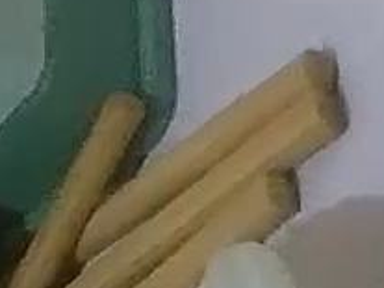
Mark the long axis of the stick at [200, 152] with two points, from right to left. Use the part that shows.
[328, 53] and [72, 251]
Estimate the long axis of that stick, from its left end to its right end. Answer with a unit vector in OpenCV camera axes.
[0.59, -0.46, -0.66]
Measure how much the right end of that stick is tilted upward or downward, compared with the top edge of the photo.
38° upward
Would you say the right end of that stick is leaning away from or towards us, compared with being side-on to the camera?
towards us
